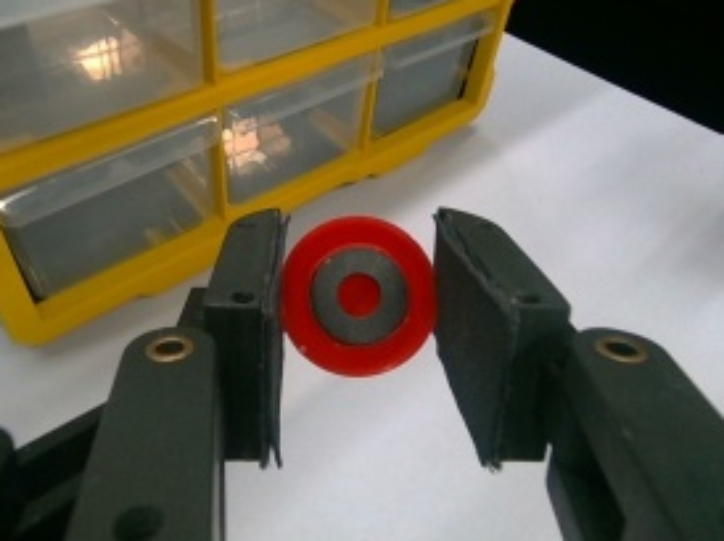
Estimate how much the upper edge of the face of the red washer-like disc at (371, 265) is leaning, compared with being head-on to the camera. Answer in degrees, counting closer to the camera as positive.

2

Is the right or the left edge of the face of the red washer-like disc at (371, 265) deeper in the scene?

right

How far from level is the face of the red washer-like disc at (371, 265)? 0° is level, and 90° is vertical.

44 degrees

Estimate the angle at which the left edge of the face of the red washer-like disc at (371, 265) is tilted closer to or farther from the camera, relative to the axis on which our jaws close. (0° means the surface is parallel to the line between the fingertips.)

closer by 4 degrees

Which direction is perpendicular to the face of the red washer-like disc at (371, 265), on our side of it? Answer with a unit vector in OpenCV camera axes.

(0.18, 0.05, -0.98)

